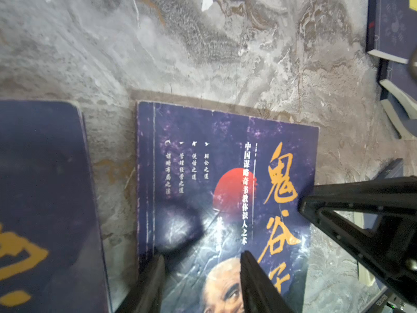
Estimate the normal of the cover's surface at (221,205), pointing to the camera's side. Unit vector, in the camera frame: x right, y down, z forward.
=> x=0.50, y=0.07, z=-0.86
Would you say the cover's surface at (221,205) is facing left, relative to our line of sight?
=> No.
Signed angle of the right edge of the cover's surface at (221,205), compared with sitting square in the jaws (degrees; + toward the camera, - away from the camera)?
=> -28
